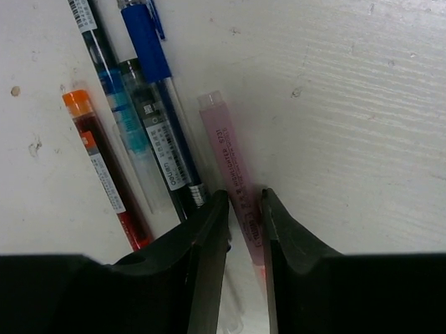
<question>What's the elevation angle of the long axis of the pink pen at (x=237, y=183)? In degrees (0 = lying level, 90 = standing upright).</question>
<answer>1 degree</answer>
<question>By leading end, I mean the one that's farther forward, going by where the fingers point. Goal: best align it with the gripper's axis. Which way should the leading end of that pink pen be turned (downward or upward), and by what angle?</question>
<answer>Turn it 55 degrees down</answer>
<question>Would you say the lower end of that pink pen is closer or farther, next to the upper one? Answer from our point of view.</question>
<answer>Farther</answer>
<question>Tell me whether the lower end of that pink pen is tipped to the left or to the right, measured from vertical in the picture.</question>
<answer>Right</answer>
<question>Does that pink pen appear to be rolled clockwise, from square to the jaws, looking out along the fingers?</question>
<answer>No</answer>
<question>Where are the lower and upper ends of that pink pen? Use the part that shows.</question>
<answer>(x=266, y=275) and (x=209, y=93)</answer>
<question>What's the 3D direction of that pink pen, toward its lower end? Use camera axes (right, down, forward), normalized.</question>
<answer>[0.29, 0.92, 0.26]</answer>
